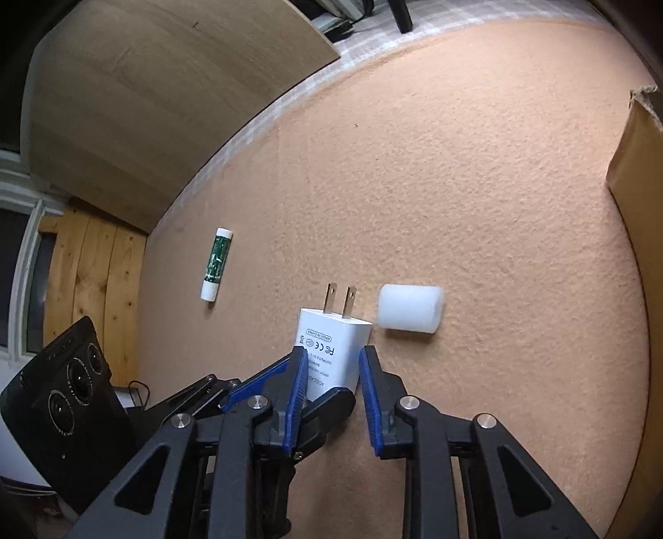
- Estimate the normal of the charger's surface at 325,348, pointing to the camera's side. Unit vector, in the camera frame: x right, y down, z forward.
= [-0.58, -0.20, -0.79]
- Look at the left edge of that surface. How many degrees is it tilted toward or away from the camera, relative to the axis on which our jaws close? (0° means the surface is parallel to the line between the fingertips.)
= 35° away.
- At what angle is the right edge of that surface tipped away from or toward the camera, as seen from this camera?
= 37° toward.
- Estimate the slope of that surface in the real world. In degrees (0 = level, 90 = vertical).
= 0°.
